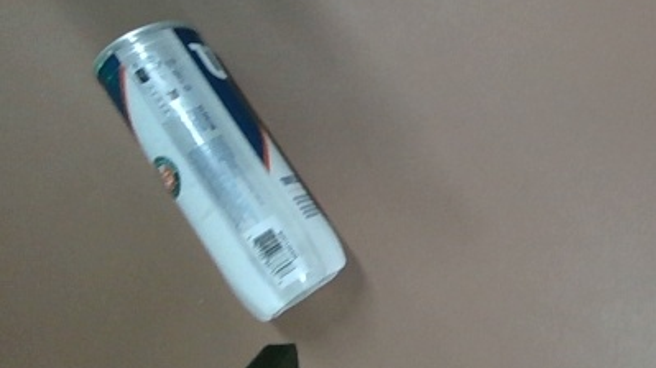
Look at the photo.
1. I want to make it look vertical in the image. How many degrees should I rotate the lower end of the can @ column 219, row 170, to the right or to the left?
turn it 32 degrees to the left
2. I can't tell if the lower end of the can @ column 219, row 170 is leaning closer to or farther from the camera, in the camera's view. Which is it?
closer to the camera
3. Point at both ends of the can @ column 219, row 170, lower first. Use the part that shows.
column 302, row 299 and column 132, row 31
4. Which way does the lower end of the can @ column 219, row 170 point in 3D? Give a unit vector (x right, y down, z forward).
x=0.53, y=0.83, z=-0.19
